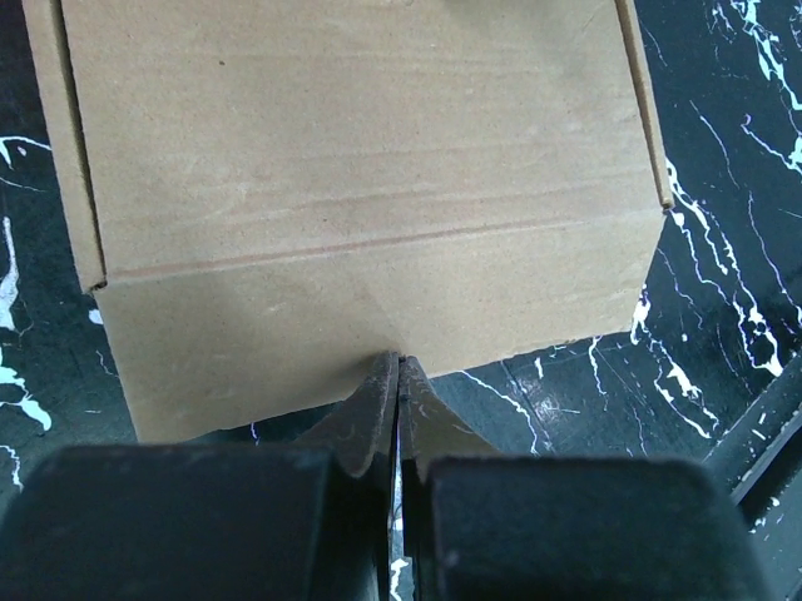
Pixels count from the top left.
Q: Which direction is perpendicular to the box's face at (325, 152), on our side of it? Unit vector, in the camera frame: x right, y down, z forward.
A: x=0.37, y=-0.08, z=-0.93
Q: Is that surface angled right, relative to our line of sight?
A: yes
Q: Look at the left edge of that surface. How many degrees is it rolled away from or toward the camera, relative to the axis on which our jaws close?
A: 22 degrees toward the camera
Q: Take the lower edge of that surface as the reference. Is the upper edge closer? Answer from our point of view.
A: no
